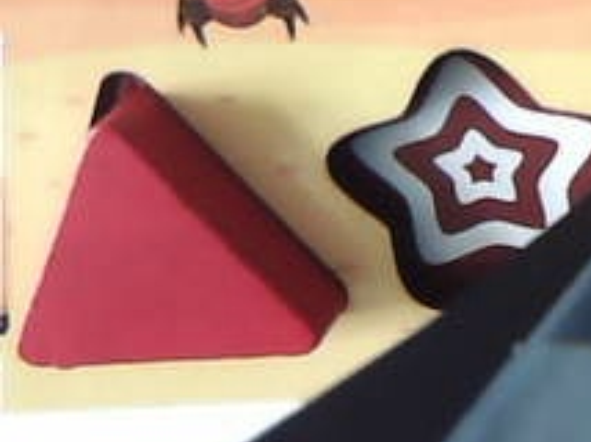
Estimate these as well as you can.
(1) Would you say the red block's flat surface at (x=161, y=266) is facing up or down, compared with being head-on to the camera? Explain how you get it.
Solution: Normal (right, down, forward): x=-0.37, y=0.52, z=-0.77
Result: Down.
